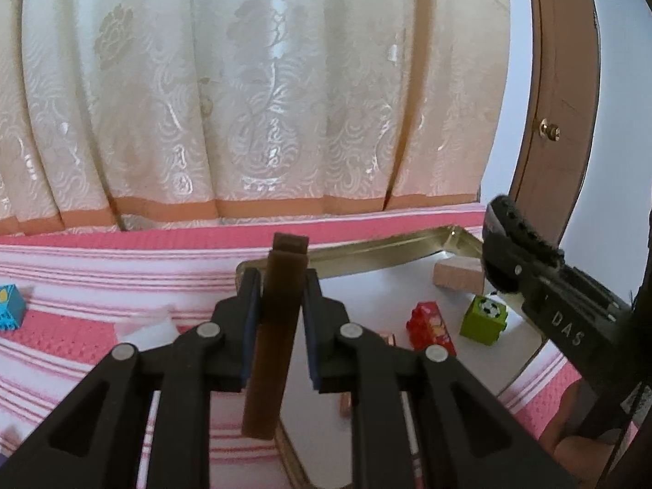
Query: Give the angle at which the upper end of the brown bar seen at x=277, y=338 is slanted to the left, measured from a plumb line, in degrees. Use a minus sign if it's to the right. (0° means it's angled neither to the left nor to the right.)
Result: -10
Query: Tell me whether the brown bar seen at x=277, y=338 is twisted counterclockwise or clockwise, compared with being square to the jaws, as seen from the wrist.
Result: CW.
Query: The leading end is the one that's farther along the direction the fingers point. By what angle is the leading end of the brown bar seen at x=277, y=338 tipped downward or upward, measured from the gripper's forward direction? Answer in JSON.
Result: {"direction": "up", "degrees": 70}
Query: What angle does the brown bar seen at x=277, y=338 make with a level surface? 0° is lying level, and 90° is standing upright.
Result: 58 deg.
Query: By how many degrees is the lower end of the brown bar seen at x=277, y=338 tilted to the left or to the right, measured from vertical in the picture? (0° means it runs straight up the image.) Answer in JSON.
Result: {"direction": "left", "degrees": 11}
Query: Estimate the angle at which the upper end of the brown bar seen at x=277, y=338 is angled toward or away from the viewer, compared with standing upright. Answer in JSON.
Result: {"direction": "away", "degrees": 31}
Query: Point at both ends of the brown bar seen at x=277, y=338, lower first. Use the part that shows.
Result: x=256, y=439 and x=295, y=235
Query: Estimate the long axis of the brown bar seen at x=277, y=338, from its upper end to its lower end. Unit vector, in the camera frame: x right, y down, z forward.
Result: (-0.17, 0.99, 0.03)
